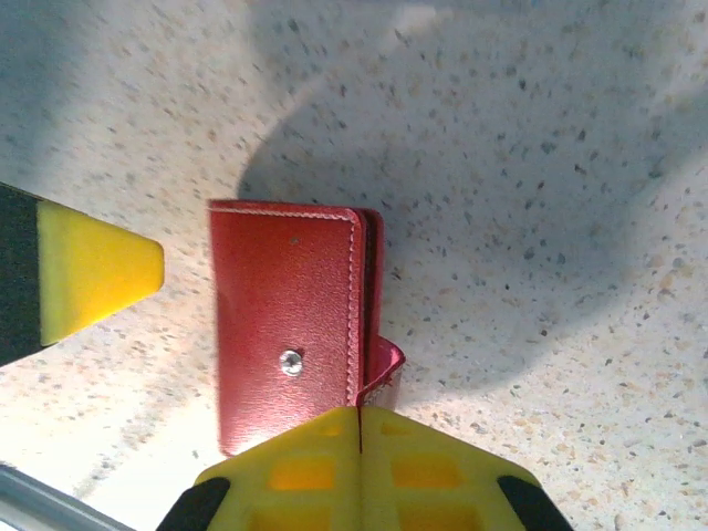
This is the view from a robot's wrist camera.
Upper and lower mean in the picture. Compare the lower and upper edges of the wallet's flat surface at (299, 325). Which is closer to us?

the upper edge

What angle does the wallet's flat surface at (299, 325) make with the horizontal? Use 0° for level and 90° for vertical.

6 degrees

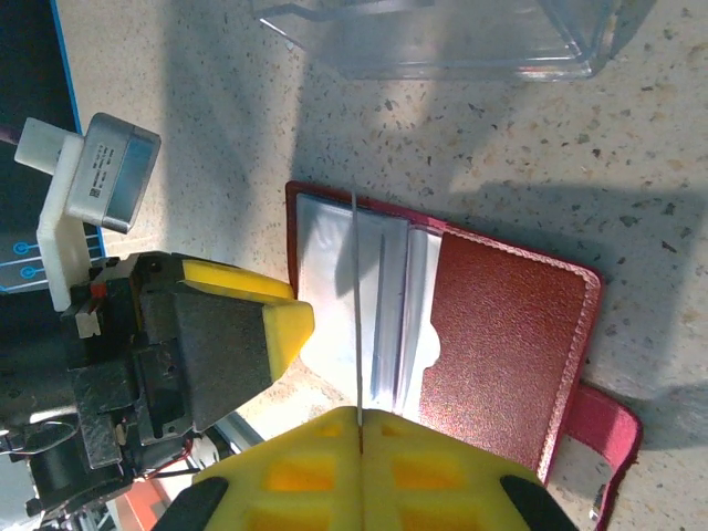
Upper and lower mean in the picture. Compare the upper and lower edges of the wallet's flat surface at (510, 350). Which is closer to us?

the upper edge

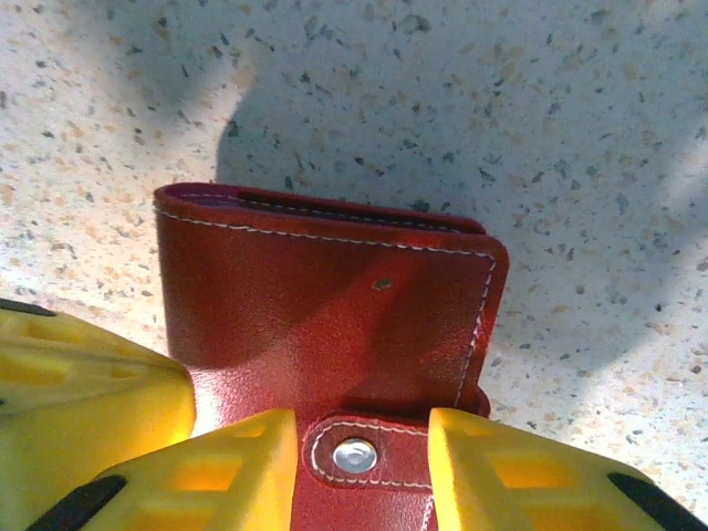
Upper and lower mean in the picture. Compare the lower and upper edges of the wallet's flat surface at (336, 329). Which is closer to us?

the upper edge

